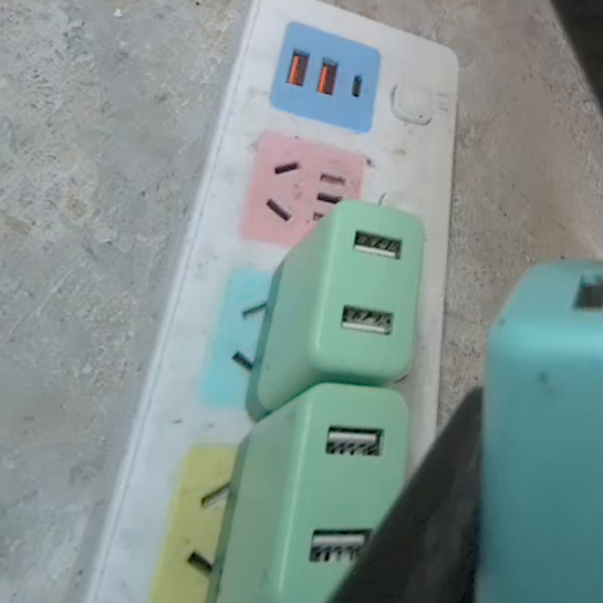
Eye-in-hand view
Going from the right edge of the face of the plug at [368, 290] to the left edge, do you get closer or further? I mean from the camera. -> closer
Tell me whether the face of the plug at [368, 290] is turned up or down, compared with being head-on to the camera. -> up
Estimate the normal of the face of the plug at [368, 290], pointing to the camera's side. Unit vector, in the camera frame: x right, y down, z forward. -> (0.30, -0.31, -0.90)
